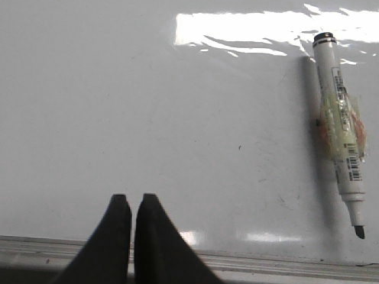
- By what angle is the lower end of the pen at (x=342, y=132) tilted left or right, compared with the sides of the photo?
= Right by 10 degrees
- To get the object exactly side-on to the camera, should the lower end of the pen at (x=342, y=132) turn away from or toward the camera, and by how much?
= Turn it away from the camera by 13 degrees
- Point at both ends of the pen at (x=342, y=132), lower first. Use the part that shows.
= (x=361, y=238) and (x=324, y=32)
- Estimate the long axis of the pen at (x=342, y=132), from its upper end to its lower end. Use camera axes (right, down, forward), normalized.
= x=0.05, y=0.97, z=-0.22
